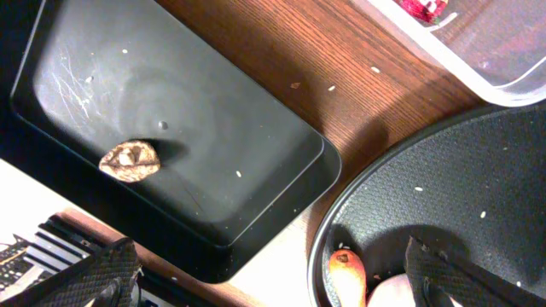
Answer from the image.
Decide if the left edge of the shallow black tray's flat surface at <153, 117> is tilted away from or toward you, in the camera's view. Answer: away from me
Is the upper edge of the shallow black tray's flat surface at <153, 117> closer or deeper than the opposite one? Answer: closer
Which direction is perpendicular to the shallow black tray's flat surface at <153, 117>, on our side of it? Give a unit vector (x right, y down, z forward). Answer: (-0.08, 0.40, -0.91)
